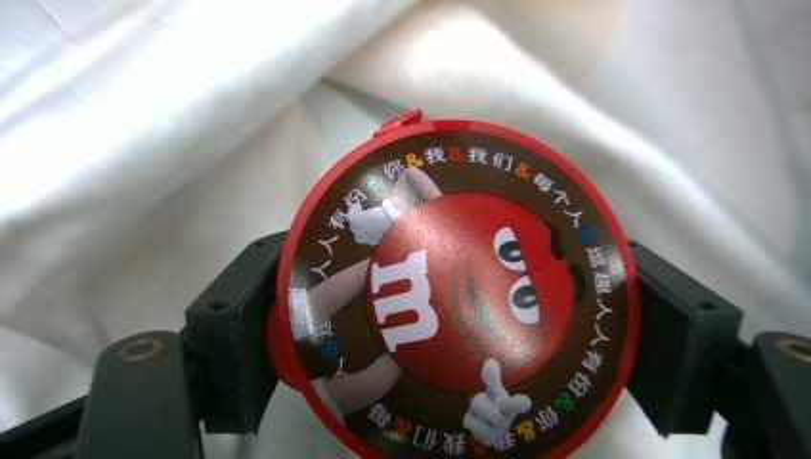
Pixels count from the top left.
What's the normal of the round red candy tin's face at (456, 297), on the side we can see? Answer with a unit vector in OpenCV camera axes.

(0.04, -0.18, -0.98)

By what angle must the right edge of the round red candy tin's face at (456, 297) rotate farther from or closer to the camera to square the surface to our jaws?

Turn it closer to the camera by 2 degrees.

